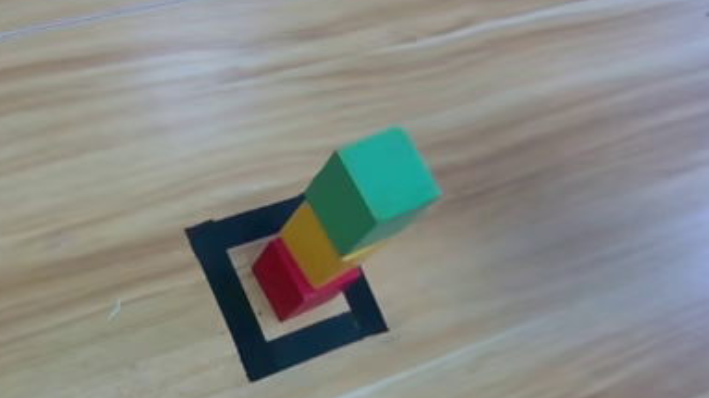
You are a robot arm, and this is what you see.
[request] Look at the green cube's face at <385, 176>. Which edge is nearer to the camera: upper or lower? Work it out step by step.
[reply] Normal (right, down, forward): [0.41, -0.44, -0.80]
Result: lower
